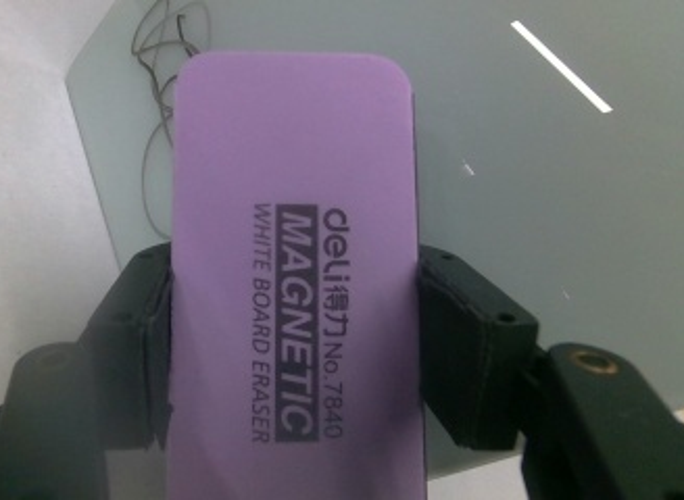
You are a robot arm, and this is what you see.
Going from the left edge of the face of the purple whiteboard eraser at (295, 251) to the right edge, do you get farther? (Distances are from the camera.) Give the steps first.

Normal (right, down, forward): [0.24, -0.04, -0.97]
Result: yes

